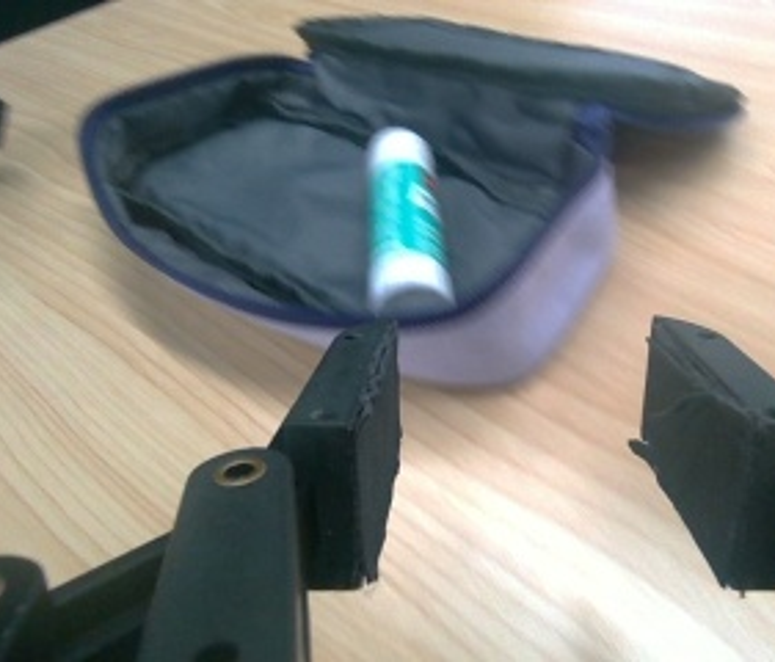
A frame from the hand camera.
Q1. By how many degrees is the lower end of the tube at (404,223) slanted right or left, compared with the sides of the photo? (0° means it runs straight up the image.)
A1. Right by 3 deg.

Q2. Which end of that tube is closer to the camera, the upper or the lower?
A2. The lower end.

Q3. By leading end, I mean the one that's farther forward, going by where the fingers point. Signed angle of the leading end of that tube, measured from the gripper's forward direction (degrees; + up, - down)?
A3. 29

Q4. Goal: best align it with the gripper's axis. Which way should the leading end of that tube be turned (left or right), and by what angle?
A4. Turn it right by 7 deg.

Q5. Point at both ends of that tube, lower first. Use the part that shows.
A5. (410,315) and (399,127)

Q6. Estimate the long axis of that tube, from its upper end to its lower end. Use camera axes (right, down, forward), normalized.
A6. [0.01, 0.72, -0.69]

